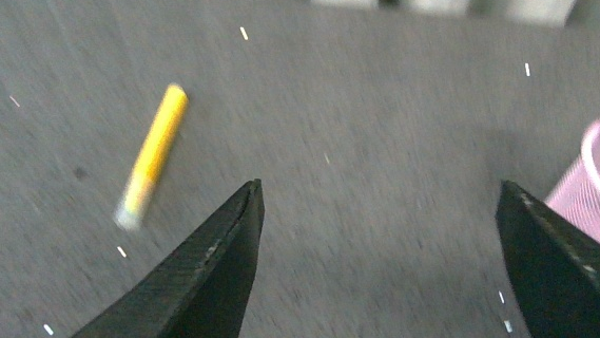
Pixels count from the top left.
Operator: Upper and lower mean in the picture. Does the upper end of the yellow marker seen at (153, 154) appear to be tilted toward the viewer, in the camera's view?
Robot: No
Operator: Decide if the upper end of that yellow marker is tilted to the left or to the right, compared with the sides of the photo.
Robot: Right
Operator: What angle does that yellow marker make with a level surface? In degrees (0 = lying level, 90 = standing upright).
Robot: 10 degrees
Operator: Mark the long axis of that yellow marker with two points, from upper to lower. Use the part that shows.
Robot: (180, 86) and (123, 228)
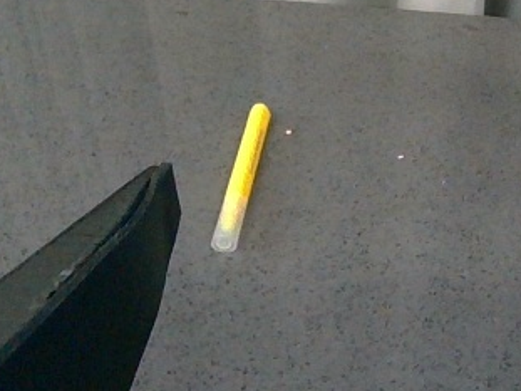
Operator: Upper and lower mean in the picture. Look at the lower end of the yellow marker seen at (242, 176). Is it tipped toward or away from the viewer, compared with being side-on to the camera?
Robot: Toward
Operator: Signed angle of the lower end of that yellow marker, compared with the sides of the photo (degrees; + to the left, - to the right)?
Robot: 15
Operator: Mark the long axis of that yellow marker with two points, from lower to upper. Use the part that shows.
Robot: (222, 252) and (262, 104)
